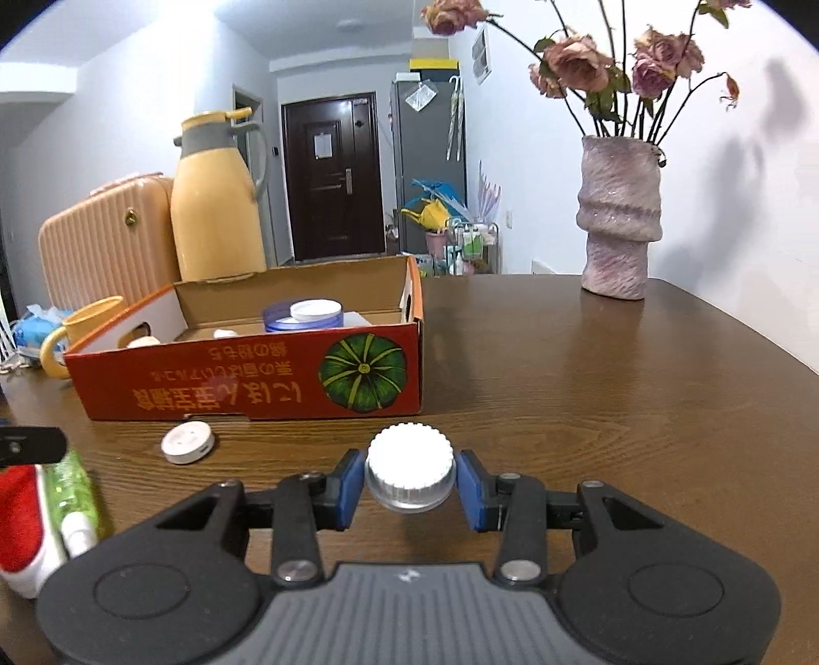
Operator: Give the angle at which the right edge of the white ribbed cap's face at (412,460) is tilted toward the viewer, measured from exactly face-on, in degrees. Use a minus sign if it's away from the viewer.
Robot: -2
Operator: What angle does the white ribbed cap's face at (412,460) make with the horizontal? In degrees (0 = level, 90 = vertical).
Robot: 11°
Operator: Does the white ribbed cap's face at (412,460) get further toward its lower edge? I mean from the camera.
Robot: no
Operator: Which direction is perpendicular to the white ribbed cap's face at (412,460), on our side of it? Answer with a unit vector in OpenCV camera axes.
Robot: [0.02, -0.85, -0.53]
